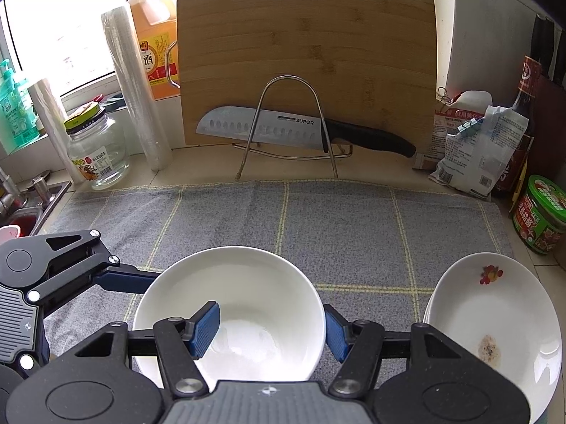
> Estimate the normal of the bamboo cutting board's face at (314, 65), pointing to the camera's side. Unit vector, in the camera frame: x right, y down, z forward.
[-0.10, 0.42, -0.90]
